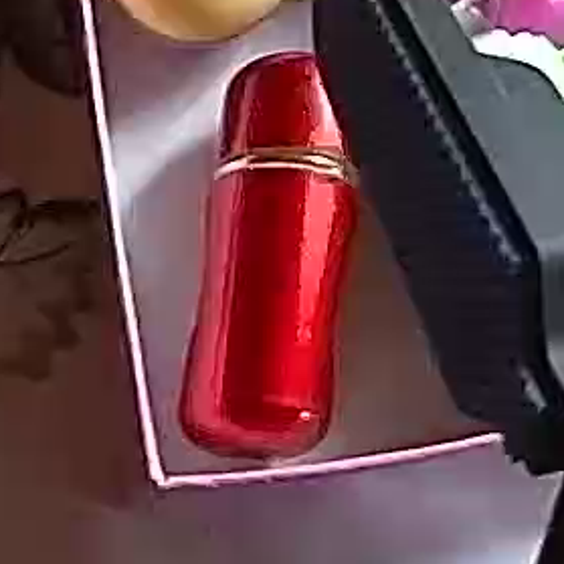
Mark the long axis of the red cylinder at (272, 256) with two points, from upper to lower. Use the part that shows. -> (289, 53) and (248, 457)
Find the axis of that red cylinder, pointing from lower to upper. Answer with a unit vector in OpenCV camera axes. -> [0.07, -0.96, 0.28]
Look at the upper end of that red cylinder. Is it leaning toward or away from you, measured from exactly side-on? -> away
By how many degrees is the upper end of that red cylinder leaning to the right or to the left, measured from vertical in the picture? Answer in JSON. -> {"direction": "right", "degrees": 6}
